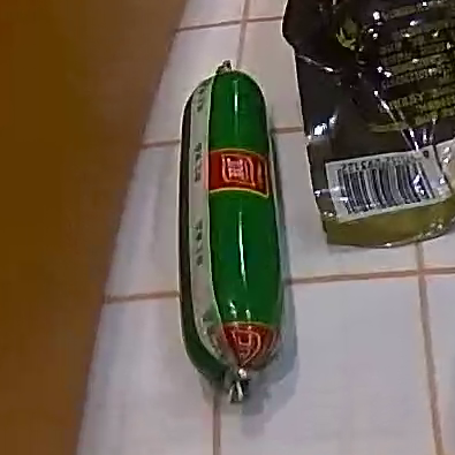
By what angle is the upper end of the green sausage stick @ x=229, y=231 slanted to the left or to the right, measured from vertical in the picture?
To the left by 1°.

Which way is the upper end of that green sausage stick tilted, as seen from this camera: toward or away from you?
Away from me.

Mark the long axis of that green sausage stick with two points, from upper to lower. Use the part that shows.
x=229, y=62 and x=237, y=400

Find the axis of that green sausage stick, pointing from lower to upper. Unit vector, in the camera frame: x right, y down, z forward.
[-0.03, -0.84, 0.54]

